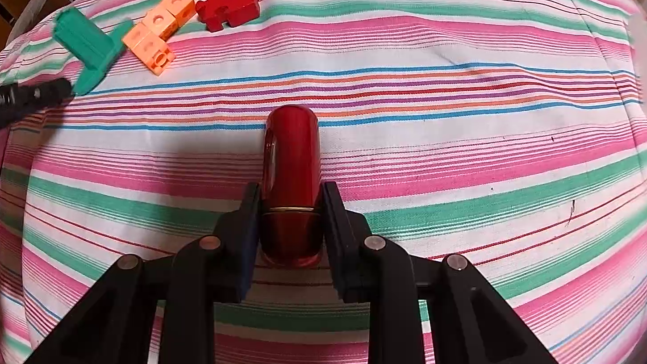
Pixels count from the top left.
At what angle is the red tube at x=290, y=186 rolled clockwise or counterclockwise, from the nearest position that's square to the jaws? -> 2° CCW
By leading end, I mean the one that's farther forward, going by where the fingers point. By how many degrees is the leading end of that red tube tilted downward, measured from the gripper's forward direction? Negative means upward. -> -48
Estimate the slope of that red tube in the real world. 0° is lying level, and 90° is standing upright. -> 2°
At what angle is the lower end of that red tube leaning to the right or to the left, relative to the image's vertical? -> 1° right
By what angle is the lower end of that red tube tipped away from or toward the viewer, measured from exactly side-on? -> 14° toward
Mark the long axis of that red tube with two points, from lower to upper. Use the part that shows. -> x=291, y=267 and x=288, y=105
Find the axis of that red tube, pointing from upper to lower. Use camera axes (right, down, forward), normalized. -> (0.06, 0.97, -0.24)
